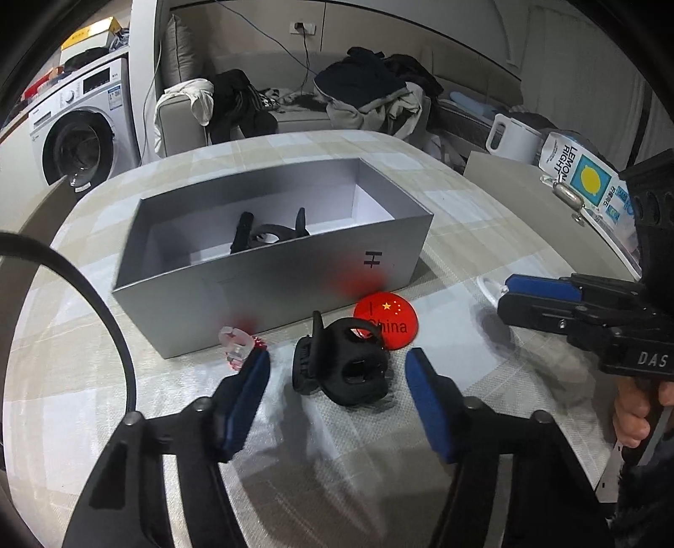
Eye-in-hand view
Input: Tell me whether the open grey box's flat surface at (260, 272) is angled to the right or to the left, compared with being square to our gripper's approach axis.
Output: right
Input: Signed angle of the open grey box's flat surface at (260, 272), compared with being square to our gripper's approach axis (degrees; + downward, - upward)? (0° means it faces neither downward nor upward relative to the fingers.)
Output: 34
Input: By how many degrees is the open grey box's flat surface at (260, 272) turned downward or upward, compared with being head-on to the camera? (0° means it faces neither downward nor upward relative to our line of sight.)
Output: 42 degrees down
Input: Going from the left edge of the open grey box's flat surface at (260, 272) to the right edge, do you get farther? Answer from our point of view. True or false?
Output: true
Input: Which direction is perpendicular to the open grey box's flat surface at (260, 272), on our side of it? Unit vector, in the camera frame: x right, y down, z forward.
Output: [0.42, 0.66, -0.63]
